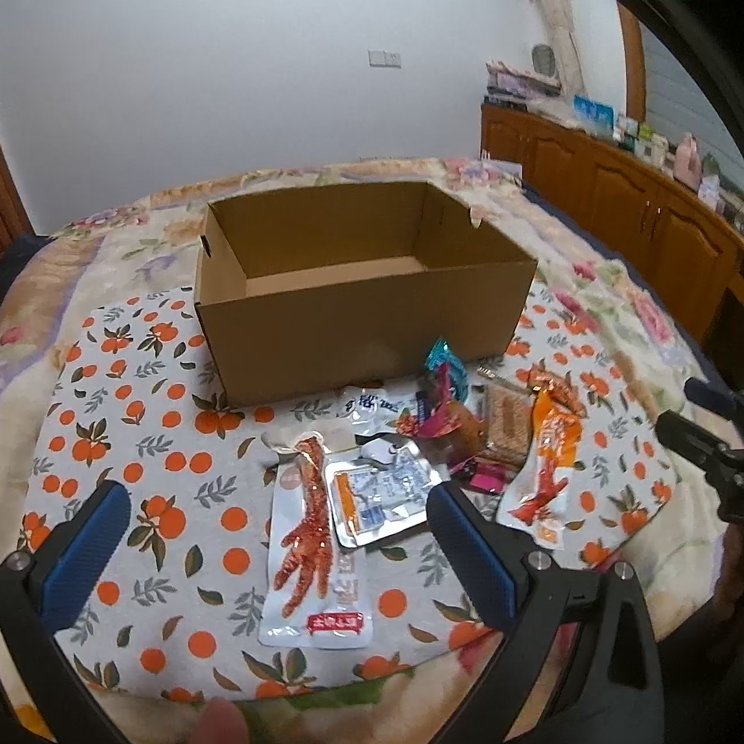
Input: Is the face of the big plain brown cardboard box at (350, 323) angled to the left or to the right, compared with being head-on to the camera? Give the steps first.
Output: Normal (right, down, forward): [0.31, 0.74, -0.60]
Result: Right.
